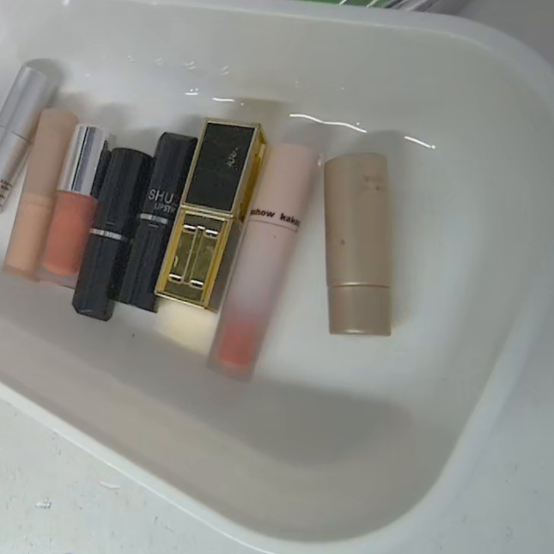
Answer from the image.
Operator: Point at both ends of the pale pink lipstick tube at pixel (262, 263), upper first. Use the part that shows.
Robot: (298, 145) and (227, 375)
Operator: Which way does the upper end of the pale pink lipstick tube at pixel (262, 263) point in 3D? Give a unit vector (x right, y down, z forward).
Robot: (0.28, -0.96, 0.03)
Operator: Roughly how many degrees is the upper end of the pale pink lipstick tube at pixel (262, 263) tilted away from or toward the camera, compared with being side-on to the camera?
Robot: Away from the camera by 3°.
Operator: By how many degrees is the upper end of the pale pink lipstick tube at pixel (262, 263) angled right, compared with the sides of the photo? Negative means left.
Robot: 17
